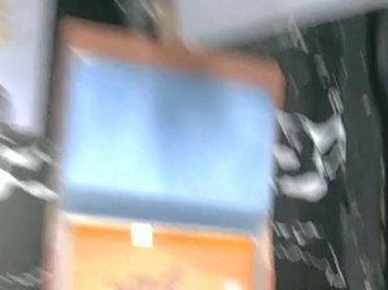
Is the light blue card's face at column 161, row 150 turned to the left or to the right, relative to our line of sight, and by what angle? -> right by 12 degrees
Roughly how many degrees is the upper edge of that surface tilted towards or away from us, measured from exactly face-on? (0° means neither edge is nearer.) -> away by 13 degrees
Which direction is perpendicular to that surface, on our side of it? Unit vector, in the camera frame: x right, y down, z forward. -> x=0.26, y=-0.22, z=-0.94
